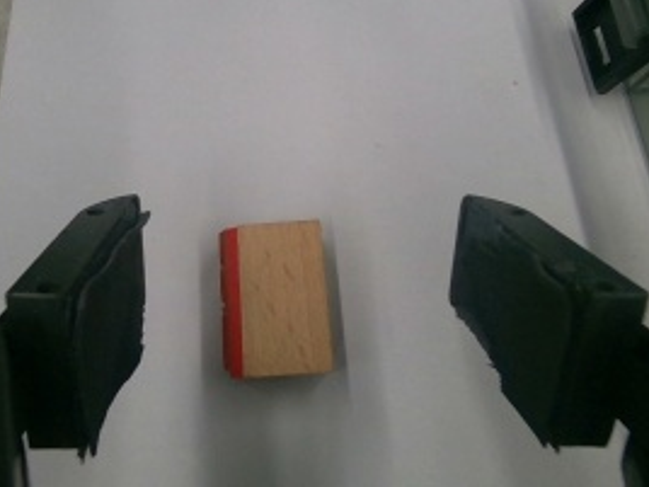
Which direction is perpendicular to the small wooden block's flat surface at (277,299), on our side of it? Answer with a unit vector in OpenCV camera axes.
(0.05, -0.24, -0.97)
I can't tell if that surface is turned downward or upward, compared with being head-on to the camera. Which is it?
Upward.
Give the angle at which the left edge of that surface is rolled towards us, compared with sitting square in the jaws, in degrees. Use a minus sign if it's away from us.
-4
